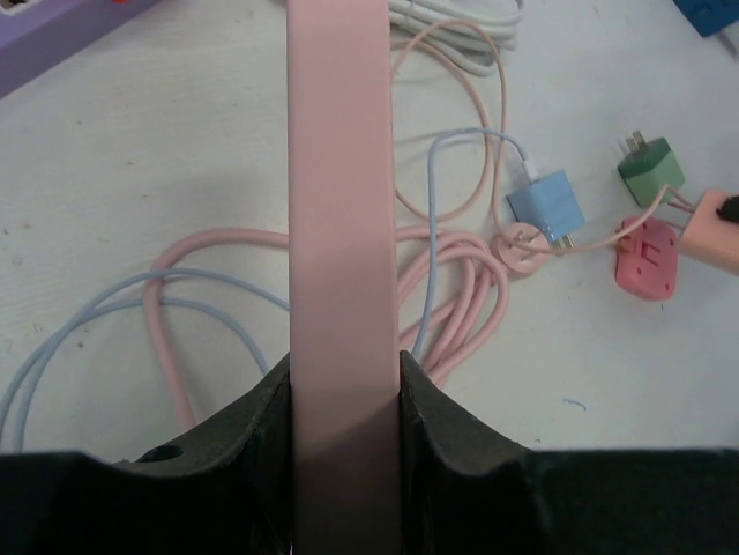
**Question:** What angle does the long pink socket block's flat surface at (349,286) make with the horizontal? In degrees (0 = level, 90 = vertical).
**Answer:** 26°

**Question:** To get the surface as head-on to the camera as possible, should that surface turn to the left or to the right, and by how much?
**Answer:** turn it 3° right

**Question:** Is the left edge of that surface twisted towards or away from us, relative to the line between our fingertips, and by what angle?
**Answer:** 1° away

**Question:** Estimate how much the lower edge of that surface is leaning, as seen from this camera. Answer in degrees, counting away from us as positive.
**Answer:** -3

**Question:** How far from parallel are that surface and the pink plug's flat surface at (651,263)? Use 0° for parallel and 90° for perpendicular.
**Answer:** 23°

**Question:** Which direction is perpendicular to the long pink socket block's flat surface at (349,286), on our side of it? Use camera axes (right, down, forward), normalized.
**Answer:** (-0.01, -0.07, -1.00)

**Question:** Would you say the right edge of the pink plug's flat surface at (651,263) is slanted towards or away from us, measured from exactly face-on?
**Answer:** away

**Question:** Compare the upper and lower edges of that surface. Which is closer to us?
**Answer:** lower

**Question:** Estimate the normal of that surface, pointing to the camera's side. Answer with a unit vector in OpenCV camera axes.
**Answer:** (0.38, -0.13, -0.92)

